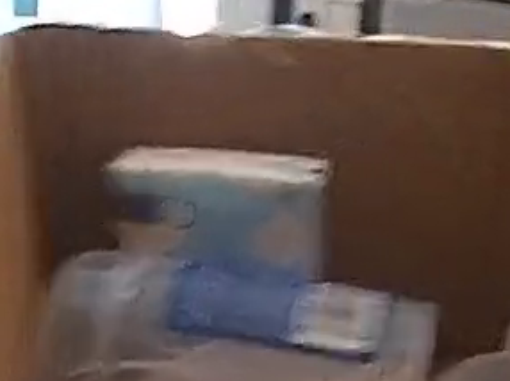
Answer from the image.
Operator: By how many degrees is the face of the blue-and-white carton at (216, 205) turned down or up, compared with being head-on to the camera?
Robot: 2° down
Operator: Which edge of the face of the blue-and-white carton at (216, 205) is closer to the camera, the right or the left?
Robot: right
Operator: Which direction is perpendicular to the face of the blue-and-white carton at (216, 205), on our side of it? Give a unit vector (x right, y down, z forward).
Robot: x=-0.13, y=0.01, z=-0.99
